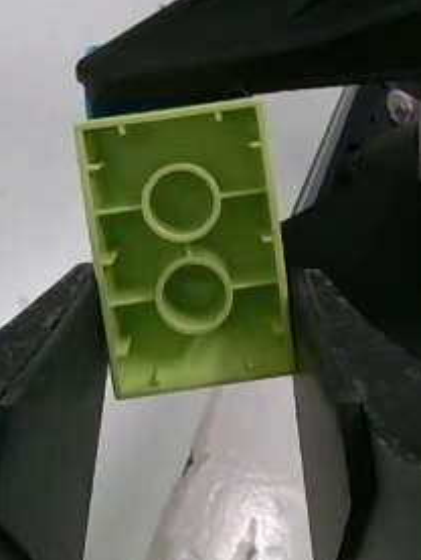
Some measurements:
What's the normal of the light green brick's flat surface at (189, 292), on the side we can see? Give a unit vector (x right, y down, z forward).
(-0.03, 0.19, -0.98)
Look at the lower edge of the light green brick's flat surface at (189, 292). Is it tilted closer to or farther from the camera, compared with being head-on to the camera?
Farther from the camera
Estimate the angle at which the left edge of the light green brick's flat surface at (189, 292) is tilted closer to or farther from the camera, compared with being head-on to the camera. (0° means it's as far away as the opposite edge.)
Farther from the camera by 3°
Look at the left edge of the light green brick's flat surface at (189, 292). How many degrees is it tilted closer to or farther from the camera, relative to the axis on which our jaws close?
0°
